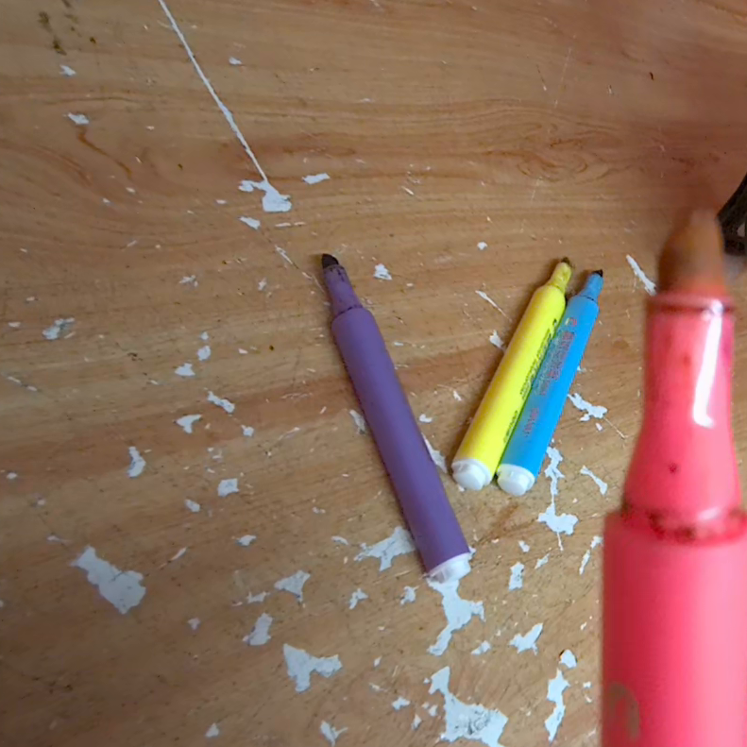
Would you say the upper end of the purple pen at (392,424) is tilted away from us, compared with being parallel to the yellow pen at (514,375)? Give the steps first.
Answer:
Ends: upper (325,253); lower (452,581)
Axis, lower to upper (right, down, forward): (-0.32, -0.87, 0.38)
Other ends: upper (566,261); lower (463,488)
Other axis, lower to upper: (0.46, -0.73, 0.51)
Result: No
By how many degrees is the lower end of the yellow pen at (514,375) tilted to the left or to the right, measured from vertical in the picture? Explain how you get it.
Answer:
Ends: lower (463,488); upper (566,261)
Result: 24° to the left
